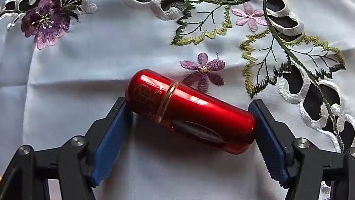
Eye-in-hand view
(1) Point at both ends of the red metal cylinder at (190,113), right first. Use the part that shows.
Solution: (254,137) and (128,84)
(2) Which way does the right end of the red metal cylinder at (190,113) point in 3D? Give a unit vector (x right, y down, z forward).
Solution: [0.91, 0.41, -0.06]
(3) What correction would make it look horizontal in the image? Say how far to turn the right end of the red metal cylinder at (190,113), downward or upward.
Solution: Turn it up by 23 degrees.
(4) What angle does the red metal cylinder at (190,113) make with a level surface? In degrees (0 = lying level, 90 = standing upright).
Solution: 4 degrees.
